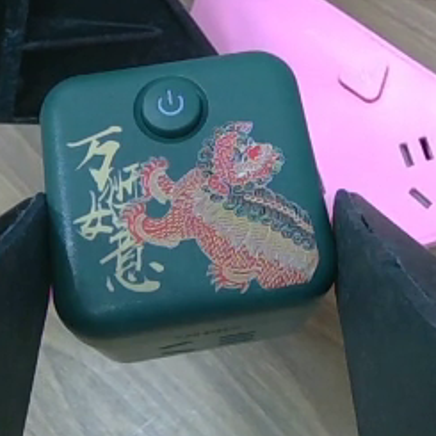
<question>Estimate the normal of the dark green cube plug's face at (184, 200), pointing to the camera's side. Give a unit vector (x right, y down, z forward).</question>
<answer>[0.04, -0.28, -0.96]</answer>
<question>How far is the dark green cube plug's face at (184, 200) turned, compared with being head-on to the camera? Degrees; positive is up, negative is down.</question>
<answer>18</answer>
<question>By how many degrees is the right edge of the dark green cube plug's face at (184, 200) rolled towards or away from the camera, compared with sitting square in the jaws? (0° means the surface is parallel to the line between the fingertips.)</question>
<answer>away by 3 degrees</answer>
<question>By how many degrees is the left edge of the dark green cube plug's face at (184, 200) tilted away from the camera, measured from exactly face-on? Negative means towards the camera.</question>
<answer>0</answer>
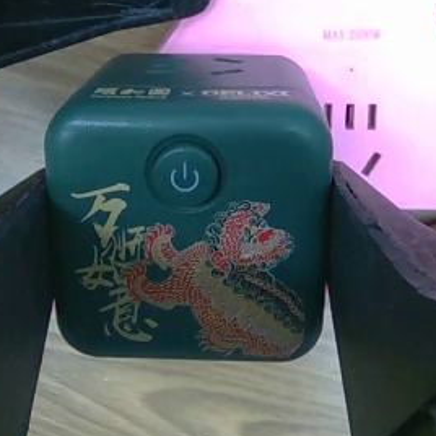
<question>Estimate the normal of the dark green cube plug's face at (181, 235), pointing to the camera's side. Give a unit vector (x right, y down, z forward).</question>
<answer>[0.00, 0.39, -0.92]</answer>
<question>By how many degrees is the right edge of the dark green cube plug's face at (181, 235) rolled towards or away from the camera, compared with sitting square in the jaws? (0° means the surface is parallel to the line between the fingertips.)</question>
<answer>0 degrees</answer>
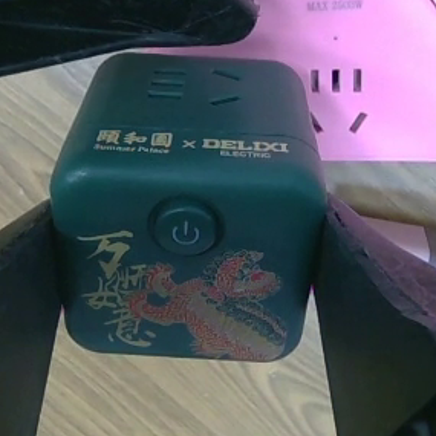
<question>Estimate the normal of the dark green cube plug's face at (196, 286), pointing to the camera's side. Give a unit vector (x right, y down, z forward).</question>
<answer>[0.00, 0.57, -0.82]</answer>
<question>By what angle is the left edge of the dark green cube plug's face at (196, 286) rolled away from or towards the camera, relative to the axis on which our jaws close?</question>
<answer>away by 1 degree</answer>
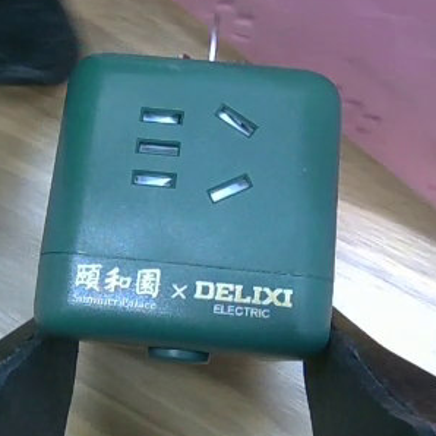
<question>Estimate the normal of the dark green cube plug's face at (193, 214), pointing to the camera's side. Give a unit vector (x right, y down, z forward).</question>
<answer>[0.04, -0.24, -0.97]</answer>
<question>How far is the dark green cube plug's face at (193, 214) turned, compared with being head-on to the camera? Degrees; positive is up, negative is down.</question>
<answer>14</answer>
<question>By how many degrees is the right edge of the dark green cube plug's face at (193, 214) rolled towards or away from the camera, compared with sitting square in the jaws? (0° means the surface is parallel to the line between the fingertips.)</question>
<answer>away by 2 degrees</answer>
